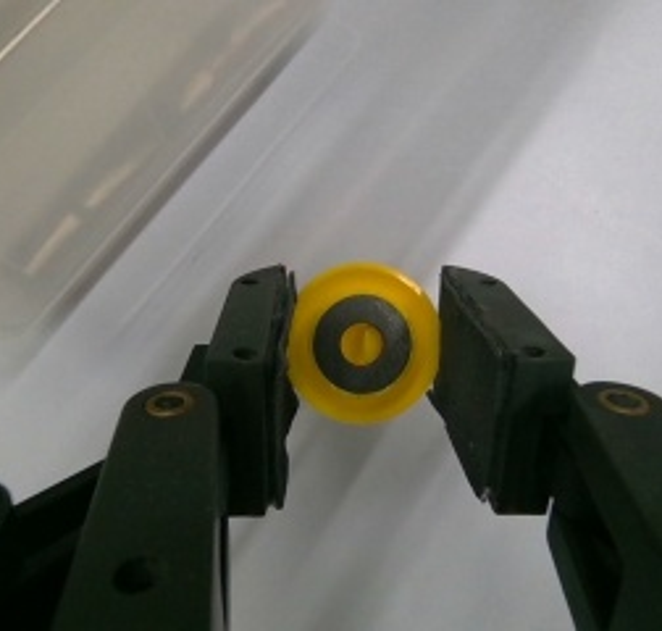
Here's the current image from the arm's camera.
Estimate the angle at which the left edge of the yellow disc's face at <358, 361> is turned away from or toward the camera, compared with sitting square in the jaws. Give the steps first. Normal (right, down, forward): x=-0.19, y=0.17, z=-0.97
Line between the fingertips: x=1.00, y=0.00, z=0.01
Result: away by 11 degrees
